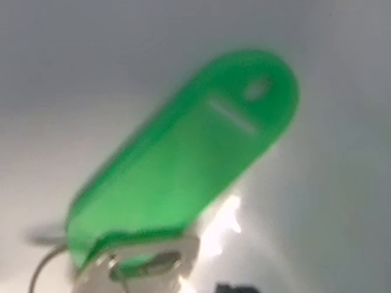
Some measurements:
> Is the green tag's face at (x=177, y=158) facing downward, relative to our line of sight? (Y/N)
Y
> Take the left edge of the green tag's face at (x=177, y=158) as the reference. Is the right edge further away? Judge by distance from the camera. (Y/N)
Y
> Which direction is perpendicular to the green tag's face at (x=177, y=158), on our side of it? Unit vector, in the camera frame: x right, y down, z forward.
(0.39, 0.63, -0.67)
